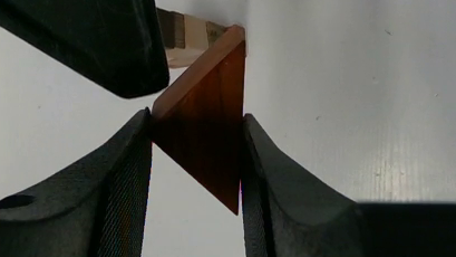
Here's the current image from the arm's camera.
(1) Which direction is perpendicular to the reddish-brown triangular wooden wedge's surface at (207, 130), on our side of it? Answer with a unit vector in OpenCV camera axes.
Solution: (0.24, 0.44, -0.86)
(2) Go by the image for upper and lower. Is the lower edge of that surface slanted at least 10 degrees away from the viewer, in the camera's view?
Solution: Yes.
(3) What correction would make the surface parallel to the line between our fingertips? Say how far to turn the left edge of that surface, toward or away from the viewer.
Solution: Turn it away from the viewer by 13 degrees.
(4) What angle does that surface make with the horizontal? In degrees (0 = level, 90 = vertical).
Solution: 52 degrees.
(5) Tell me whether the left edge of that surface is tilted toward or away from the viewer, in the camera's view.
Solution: Toward the viewer.
